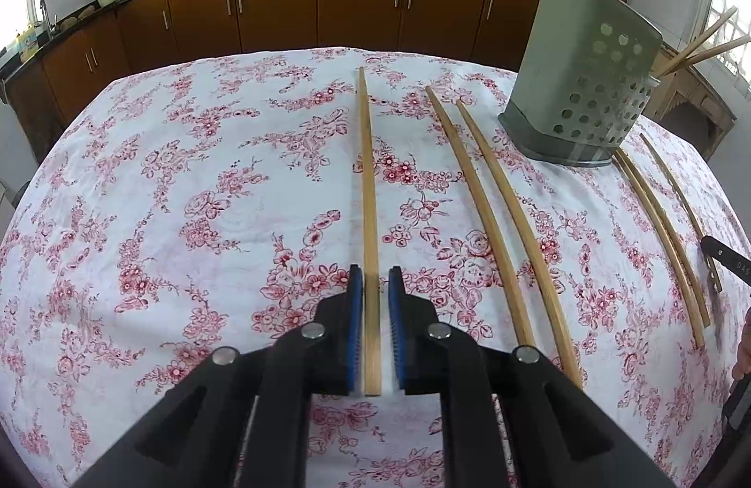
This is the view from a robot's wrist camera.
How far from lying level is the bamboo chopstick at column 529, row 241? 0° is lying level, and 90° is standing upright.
0°
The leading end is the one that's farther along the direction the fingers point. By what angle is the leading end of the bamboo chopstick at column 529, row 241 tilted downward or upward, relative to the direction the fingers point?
37° up
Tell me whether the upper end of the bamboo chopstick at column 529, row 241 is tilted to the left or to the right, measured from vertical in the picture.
Left
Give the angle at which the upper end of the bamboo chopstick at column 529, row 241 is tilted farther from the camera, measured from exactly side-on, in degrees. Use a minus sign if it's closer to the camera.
30
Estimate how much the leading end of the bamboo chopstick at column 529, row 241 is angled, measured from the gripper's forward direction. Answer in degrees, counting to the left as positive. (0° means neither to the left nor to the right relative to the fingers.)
8
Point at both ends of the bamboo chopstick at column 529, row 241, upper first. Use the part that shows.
column 457, row 100 and column 575, row 390
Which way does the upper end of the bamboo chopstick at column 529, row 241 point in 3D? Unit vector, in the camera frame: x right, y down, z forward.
[-0.11, -0.86, 0.50]
